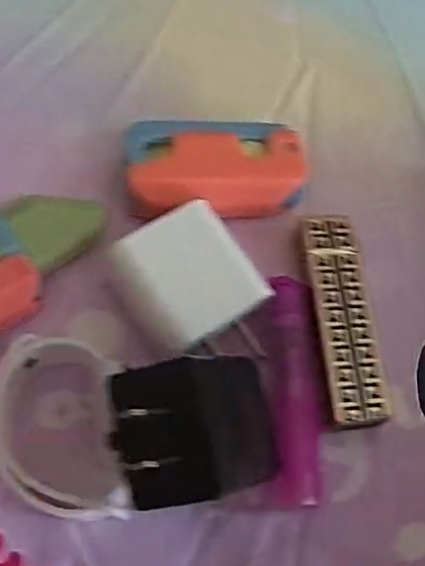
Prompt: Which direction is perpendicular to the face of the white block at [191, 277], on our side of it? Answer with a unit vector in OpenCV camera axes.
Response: [0.22, -0.36, -0.91]

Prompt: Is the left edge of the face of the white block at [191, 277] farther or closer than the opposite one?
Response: Closer.

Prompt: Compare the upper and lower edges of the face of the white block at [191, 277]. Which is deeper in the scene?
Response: The upper edge.

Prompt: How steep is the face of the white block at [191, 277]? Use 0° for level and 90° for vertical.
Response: 6°.

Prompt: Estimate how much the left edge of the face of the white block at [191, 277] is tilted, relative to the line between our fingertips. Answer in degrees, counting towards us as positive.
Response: 10

